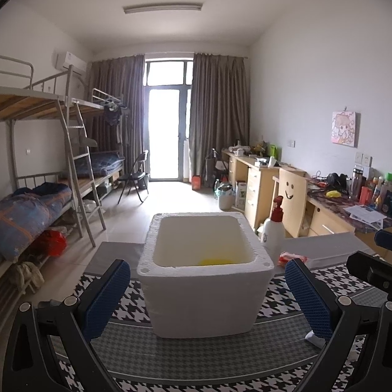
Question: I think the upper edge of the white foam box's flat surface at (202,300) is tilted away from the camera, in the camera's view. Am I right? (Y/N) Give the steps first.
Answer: Normal (right, down, forward): (0.06, 0.34, -0.94)
Result: N

